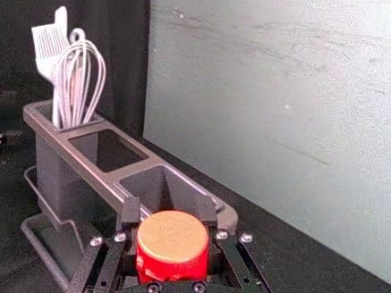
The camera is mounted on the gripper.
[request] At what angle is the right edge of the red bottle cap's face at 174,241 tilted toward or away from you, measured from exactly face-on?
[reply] 0 degrees.
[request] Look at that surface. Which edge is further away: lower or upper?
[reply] The upper edge.
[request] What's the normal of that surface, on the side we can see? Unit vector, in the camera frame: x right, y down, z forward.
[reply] [0.02, -0.89, -0.46]
